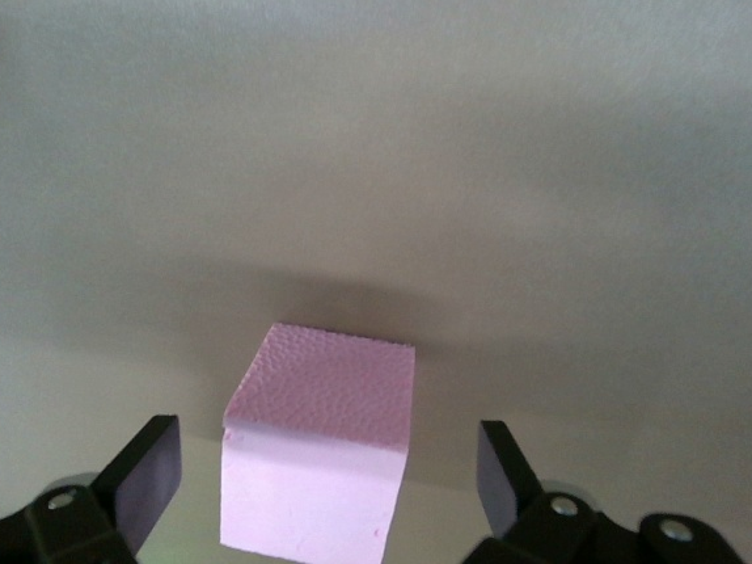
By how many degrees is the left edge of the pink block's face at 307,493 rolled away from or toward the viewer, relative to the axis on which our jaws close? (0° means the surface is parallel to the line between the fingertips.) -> away from the viewer by 8 degrees
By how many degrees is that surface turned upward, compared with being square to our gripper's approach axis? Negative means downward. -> -18
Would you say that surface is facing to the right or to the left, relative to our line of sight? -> to the left
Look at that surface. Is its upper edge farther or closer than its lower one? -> closer
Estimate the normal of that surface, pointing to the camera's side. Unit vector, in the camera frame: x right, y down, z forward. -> x=-0.11, y=0.44, z=-0.89
